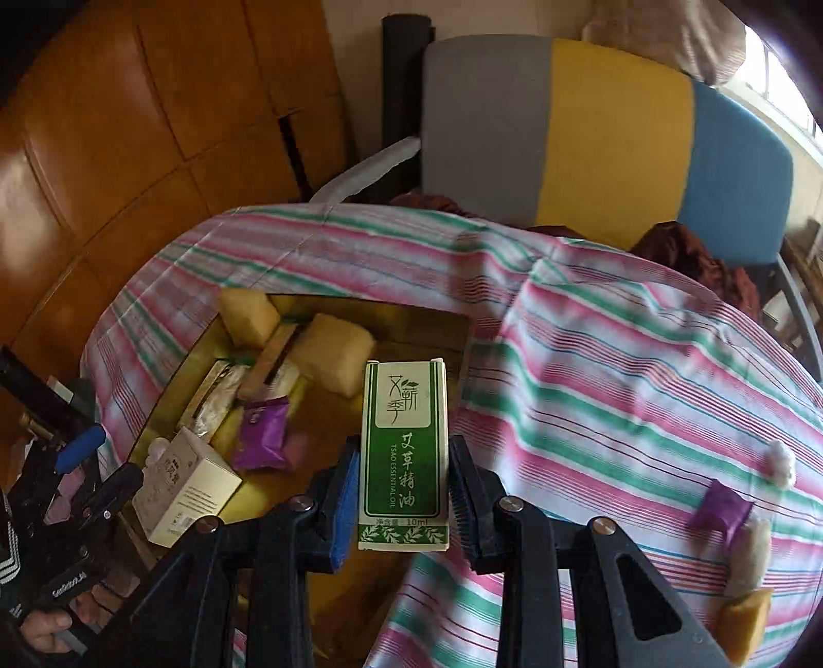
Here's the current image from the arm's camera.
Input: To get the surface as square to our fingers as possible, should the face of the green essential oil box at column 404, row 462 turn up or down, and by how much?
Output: turn it 41° down
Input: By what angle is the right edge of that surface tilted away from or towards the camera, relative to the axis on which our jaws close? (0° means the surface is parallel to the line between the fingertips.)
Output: 7° towards
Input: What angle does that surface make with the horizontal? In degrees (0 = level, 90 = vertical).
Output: 10°
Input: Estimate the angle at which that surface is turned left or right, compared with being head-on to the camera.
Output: 7° left
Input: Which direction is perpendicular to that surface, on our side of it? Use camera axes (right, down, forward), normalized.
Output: x=-0.10, y=-0.51, z=-0.85
